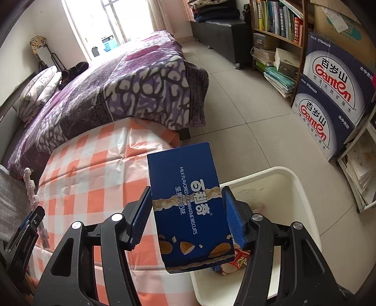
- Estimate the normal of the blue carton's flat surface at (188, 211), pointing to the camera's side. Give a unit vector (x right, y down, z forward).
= [-0.05, -0.46, -0.89]
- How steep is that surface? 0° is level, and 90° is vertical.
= 11 deg.
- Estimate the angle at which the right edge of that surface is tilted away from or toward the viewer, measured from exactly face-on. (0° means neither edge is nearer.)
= Toward by 2 deg.
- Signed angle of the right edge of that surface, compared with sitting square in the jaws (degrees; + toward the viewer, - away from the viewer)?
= 3
